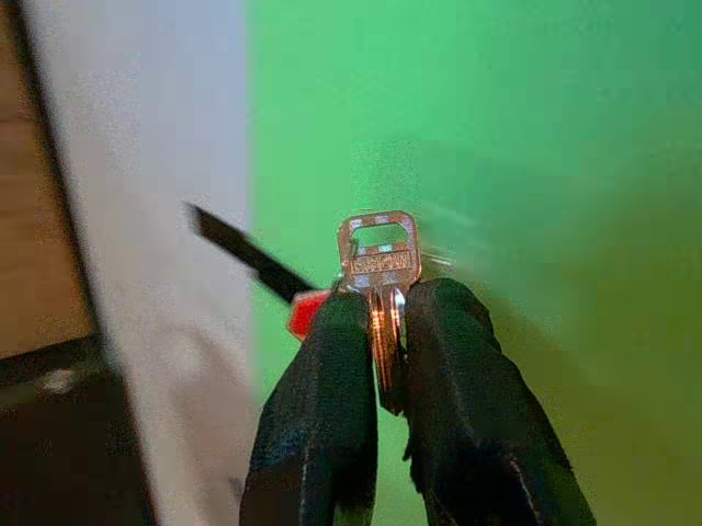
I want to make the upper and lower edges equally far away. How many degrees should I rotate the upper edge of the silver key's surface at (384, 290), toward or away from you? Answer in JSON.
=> {"turn": "toward", "degrees": 12}
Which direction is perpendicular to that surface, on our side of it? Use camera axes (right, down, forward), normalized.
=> [-0.01, -0.27, -0.96]
